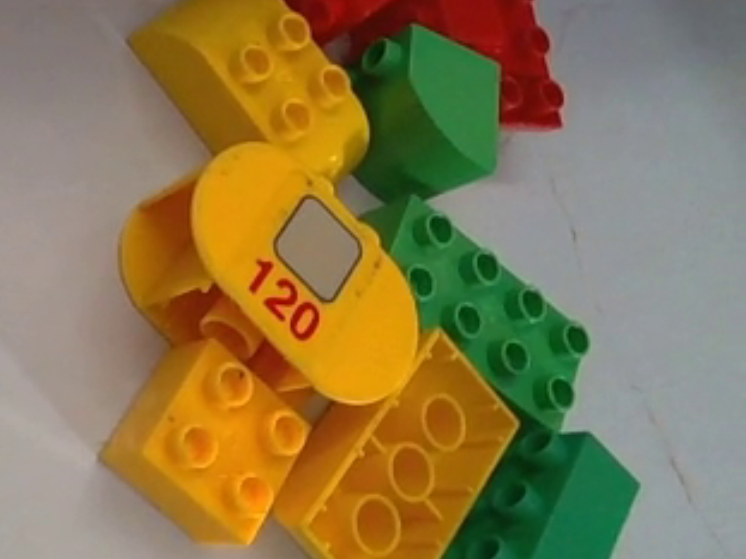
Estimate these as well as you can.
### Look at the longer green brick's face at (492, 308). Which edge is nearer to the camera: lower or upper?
Lower.

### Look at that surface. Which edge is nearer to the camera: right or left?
Left.

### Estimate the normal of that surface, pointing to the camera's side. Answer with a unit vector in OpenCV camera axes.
(0.65, -0.22, -0.73)

